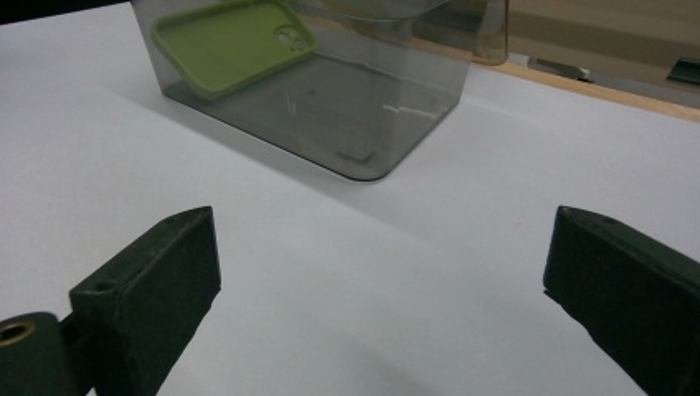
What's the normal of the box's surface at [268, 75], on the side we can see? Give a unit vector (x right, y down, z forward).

x=-0.56, y=0.54, z=-0.63

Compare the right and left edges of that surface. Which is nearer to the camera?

the right edge

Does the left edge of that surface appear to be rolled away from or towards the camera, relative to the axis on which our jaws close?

away from the camera

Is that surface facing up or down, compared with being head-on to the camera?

down

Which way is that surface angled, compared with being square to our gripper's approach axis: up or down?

down

